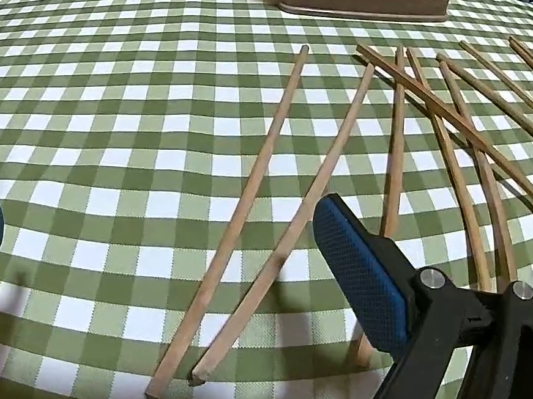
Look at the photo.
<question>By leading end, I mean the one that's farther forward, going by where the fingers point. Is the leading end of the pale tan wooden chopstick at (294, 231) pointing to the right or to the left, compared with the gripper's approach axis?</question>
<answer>right</answer>
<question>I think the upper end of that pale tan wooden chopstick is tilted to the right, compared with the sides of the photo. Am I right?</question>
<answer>yes</answer>
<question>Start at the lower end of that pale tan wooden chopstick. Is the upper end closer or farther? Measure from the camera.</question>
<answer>farther</answer>
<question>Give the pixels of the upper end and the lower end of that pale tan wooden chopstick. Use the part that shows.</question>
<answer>(371, 64) and (191, 382)</answer>
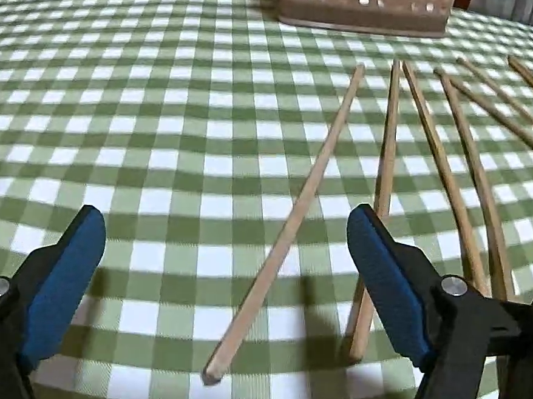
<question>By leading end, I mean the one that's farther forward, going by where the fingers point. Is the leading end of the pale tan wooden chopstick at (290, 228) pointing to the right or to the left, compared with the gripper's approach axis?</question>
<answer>right</answer>
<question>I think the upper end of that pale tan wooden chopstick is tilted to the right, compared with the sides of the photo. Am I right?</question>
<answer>yes</answer>
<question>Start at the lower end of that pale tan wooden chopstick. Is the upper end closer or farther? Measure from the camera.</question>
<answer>farther</answer>
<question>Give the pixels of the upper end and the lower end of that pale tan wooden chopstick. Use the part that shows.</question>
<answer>(361, 64) and (205, 382)</answer>
